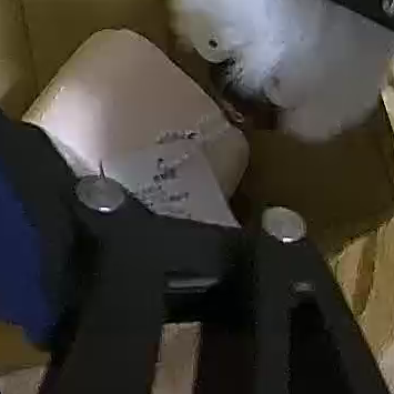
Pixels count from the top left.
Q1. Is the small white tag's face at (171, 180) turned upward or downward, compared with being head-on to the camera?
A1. Up.

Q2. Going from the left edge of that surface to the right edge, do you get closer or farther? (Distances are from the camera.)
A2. Farther.

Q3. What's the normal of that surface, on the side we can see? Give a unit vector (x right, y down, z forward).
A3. x=0.51, y=-0.26, z=-0.82

